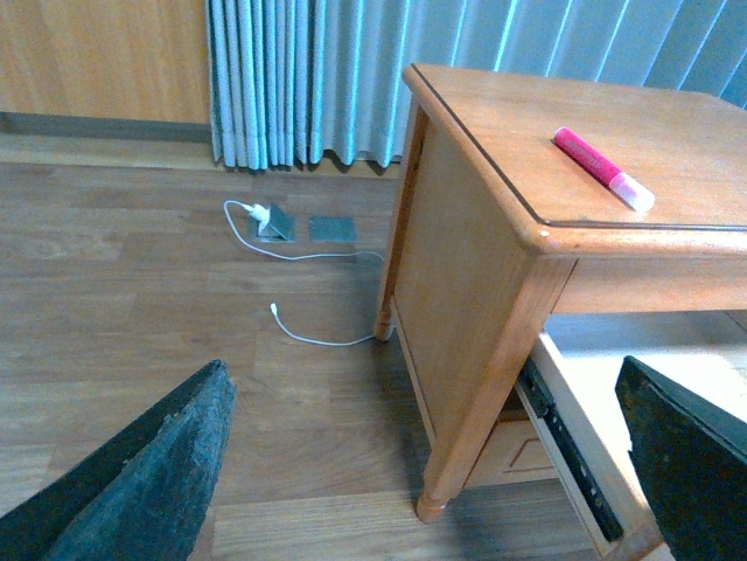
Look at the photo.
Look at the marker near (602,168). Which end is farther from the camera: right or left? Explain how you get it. Ends: right (650,208); left (556,130)
Axis, left to right (right, down, forward): [0.18, 0.63, -0.76]
Result: Left
